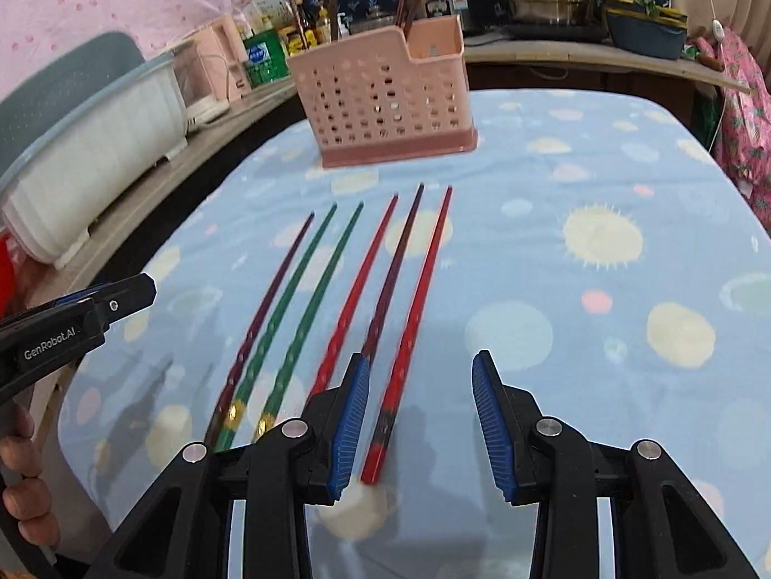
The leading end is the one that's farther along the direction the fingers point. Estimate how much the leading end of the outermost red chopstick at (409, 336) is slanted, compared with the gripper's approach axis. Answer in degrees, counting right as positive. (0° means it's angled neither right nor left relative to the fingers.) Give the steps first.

Ends: upper (450, 186); lower (368, 484)
Axis, lower to upper (right, down, forward): [0.27, -0.74, 0.61]
Fingers: [0.10, -0.29, 0.95]
Result: 14

